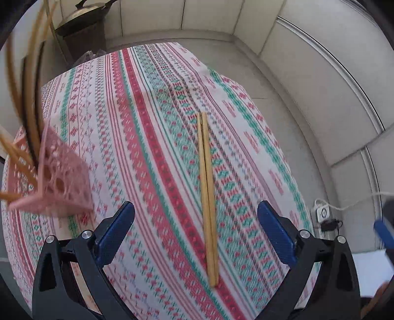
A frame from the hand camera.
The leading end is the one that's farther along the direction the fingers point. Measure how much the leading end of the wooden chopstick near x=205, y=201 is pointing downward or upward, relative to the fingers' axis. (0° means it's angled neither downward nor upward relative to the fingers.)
52 degrees up
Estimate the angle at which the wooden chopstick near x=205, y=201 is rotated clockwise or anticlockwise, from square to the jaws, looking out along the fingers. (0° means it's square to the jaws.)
5 degrees anticlockwise
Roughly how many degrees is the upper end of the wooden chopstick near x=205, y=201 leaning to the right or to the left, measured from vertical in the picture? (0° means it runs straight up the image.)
5 degrees left
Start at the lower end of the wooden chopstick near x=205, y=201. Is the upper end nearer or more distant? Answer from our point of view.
More distant
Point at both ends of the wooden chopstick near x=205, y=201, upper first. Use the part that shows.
x=197, y=113 and x=211, y=287
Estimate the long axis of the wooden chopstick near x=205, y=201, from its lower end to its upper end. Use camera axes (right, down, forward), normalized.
[-0.07, -0.92, 0.39]
